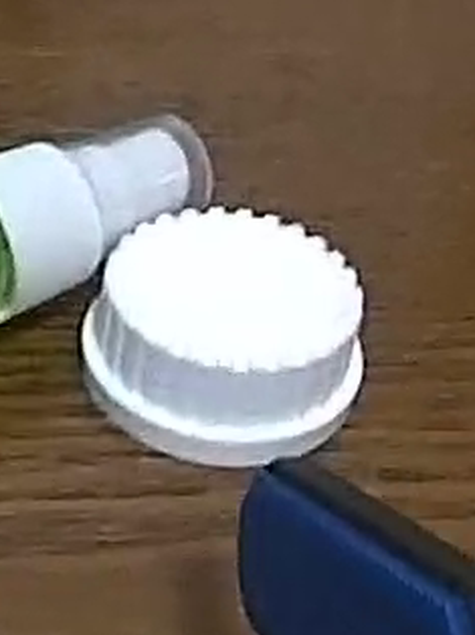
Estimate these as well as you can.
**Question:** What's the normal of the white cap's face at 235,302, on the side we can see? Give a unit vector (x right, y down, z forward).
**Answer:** (0.15, -0.74, -0.65)

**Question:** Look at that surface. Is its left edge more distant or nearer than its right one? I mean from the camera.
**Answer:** Nearer

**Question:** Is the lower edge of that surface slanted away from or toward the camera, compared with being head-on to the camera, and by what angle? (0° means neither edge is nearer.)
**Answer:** 49 degrees toward

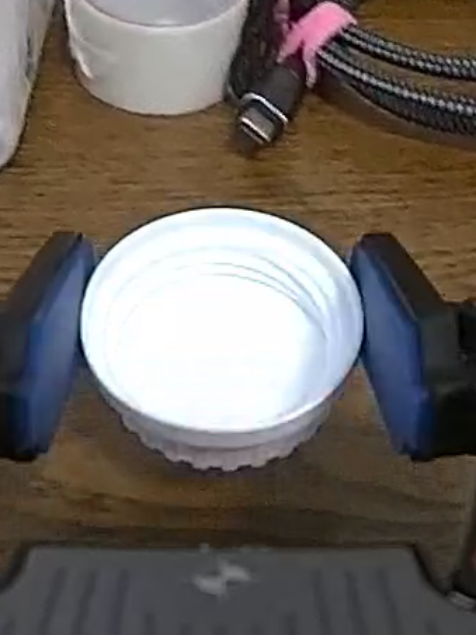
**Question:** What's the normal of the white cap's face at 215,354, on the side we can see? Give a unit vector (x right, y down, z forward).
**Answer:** (0.08, -0.50, -0.86)

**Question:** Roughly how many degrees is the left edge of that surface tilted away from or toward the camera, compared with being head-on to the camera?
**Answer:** 4 degrees toward

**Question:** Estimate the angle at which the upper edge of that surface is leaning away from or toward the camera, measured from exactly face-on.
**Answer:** 28 degrees away

